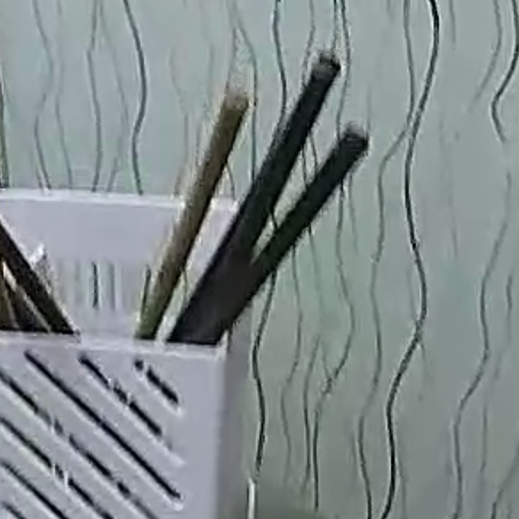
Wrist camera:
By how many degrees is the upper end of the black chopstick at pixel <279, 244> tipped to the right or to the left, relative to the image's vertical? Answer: right by 37 deg
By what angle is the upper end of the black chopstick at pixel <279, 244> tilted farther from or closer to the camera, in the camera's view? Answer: closer by 39 deg
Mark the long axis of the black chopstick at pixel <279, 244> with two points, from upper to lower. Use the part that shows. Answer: <363, 132> and <193, 355>
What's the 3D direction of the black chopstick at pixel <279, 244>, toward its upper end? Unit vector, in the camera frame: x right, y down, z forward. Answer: x=0.47, y=-0.61, z=-0.63
